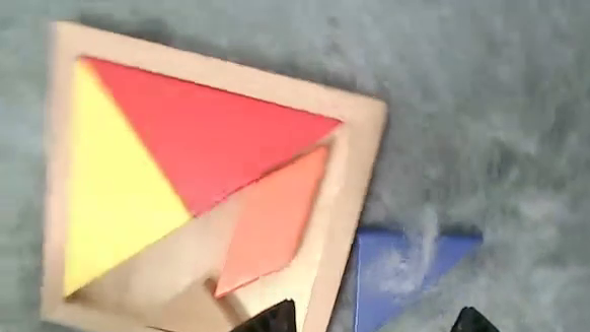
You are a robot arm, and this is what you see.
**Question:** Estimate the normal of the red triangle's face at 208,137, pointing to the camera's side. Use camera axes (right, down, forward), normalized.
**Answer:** x=-0.17, y=0.16, z=-0.97

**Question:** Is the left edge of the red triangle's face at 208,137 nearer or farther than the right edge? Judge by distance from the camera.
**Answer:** farther

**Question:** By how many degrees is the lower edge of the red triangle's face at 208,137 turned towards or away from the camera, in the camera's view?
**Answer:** away from the camera by 7°

